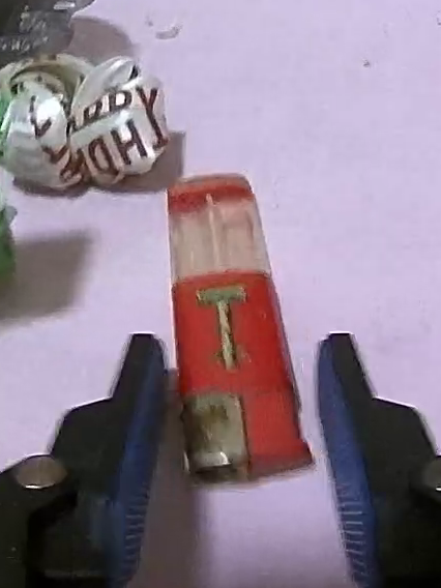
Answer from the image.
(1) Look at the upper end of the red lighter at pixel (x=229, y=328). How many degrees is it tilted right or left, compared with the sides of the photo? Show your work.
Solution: Ends: upper (x=215, y=173); lower (x=244, y=481)
Result: 5 degrees left.
